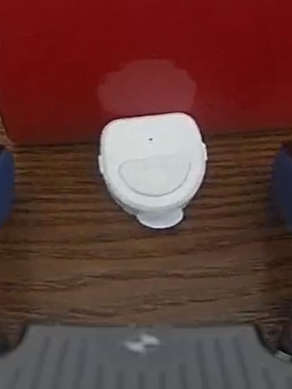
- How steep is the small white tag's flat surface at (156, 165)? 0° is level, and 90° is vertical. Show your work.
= Normal (right, down, forward): (0.03, -0.29, -0.96)
Up: (-0.02, -0.53, -0.85)
Result: 16°
